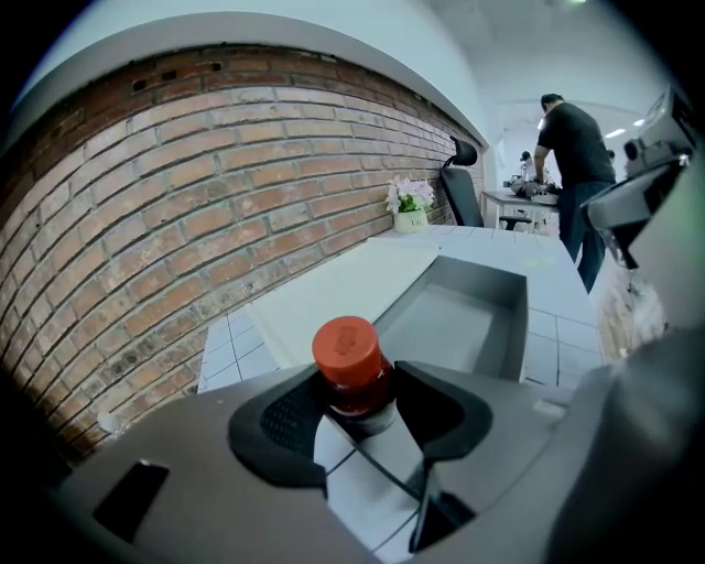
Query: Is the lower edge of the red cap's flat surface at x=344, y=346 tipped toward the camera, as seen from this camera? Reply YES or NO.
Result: YES
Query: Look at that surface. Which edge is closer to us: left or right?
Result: right
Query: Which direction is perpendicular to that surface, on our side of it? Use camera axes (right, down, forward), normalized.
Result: (-0.19, -0.78, -0.59)
